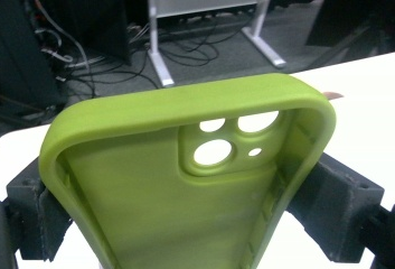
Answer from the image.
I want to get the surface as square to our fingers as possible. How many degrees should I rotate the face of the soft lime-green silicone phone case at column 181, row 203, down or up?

Turn it up by 18°.

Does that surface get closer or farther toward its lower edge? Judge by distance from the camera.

Farther.

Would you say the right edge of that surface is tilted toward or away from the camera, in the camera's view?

Away.

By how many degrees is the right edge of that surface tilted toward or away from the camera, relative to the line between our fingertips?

Away by 9°.

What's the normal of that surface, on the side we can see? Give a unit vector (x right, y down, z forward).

x=0.28, y=0.58, z=-0.77

